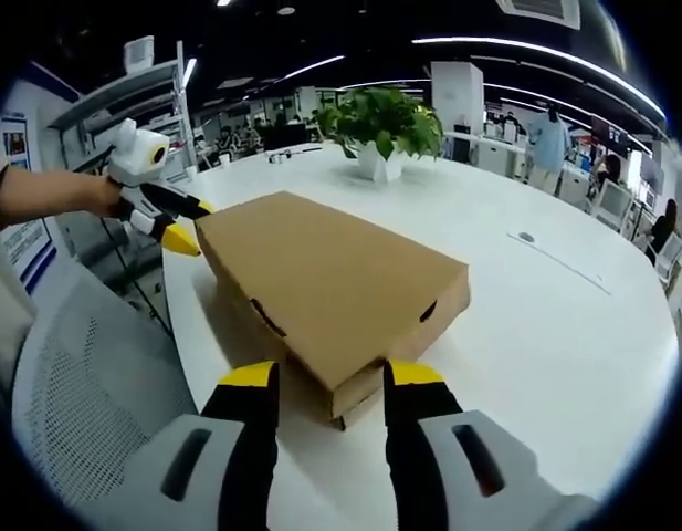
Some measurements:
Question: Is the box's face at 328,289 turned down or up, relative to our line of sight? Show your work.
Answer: Normal (right, down, forward): [-0.03, -0.81, -0.59]
Result: Up.

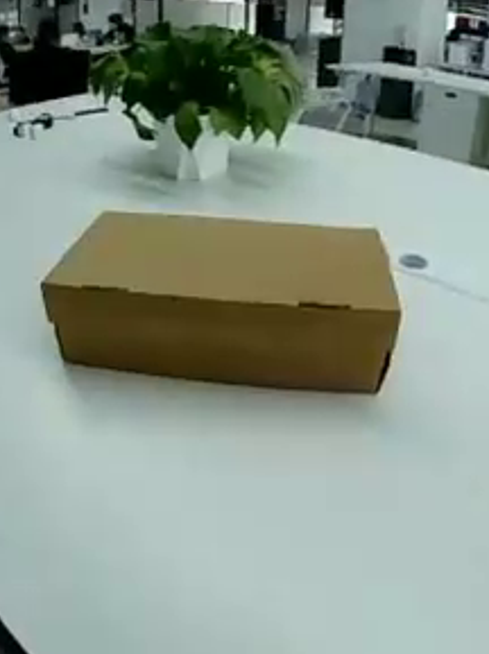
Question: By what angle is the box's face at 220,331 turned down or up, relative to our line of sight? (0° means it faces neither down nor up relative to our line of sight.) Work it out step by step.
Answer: Normal (right, down, forward): [-0.12, 0.62, -0.77]
Result: 40° down.

